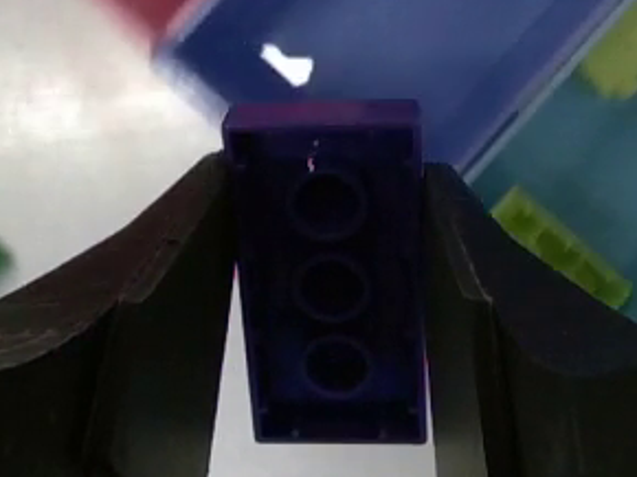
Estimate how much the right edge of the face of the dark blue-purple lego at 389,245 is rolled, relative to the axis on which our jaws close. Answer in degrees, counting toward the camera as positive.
3
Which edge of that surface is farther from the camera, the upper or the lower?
the lower edge
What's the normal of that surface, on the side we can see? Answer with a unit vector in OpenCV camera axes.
(-0.10, 0.41, -0.91)
